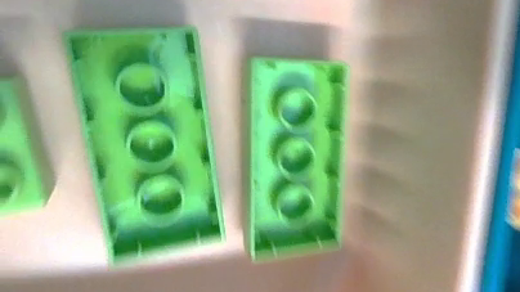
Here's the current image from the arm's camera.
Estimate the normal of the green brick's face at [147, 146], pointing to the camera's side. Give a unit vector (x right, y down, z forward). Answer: x=0.24, y=0.20, z=-0.95
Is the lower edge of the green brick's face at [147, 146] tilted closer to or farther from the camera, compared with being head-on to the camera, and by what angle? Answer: 12 deg farther from the camera
